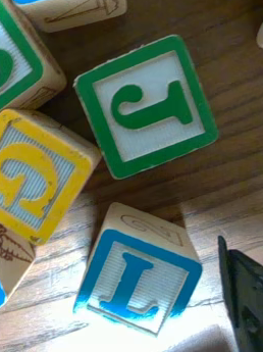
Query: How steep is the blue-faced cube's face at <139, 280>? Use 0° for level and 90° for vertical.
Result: 0°
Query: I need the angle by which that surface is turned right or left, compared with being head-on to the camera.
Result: 0°
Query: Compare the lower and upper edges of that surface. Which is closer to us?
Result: The upper edge
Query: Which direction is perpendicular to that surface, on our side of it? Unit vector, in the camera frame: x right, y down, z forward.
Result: [-0.01, 0.17, -0.99]
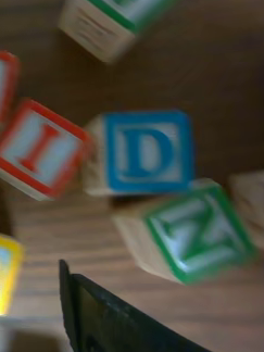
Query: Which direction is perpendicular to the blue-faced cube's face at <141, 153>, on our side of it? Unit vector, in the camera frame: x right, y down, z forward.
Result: [0.37, -0.11, -0.92]
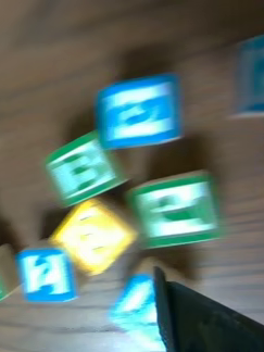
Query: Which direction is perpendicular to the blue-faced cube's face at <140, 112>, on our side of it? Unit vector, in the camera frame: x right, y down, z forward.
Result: [-0.14, 0.07, -0.99]
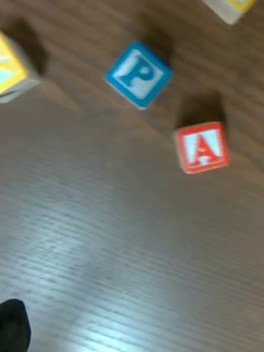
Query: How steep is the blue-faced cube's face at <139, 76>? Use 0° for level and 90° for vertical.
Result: 1°
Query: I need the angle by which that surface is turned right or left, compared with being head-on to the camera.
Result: 0°
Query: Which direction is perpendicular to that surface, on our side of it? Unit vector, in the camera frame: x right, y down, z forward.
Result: [-0.02, 0.14, -0.99]
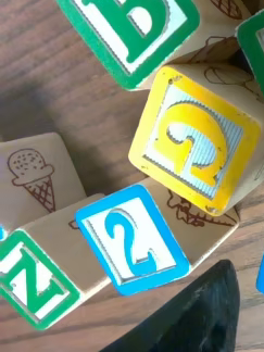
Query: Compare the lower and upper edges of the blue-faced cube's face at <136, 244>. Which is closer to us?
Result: The upper edge
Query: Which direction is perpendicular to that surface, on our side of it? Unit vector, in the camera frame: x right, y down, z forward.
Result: [-0.67, 0.29, -0.68]
